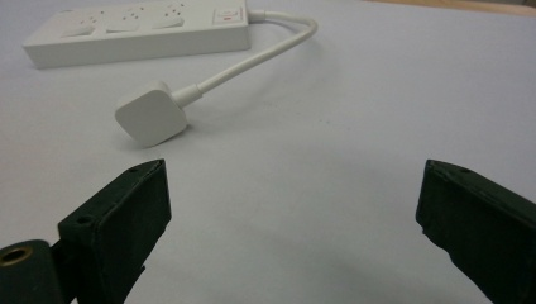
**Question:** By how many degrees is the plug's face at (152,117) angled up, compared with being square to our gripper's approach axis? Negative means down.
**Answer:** -22

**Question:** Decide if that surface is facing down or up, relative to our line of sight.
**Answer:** Down.

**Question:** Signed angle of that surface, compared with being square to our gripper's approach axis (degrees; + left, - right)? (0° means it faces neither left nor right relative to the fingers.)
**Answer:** -21

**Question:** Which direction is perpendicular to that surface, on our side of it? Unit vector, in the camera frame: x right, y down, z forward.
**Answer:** x=0.34, y=0.61, z=-0.72

